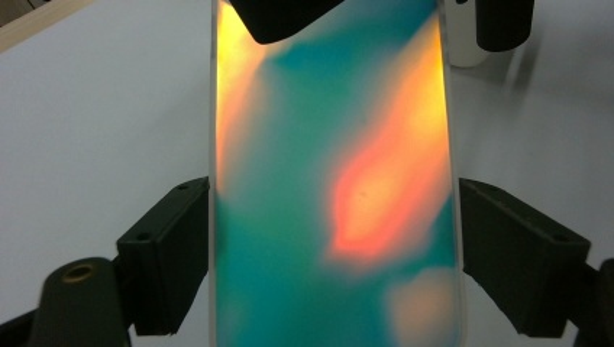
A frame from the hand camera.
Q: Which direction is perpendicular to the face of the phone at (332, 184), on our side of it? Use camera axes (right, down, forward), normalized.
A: x=0.01, y=-0.10, z=-0.99
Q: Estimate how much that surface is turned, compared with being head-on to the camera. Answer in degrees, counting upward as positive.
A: 4
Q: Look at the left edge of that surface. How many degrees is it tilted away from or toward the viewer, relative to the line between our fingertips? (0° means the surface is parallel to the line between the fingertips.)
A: 1 degree toward the viewer.
